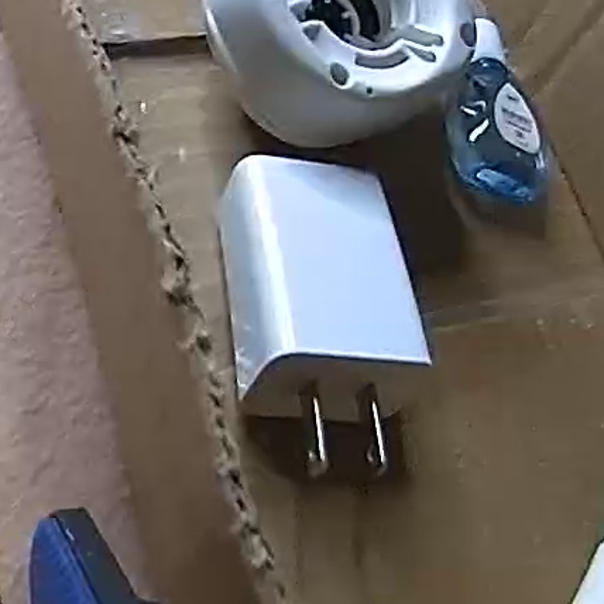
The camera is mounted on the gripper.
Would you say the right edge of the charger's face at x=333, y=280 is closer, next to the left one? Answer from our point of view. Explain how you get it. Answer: Normal (right, down, forward): x=0.37, y=-0.54, z=-0.76
Result: Nope.
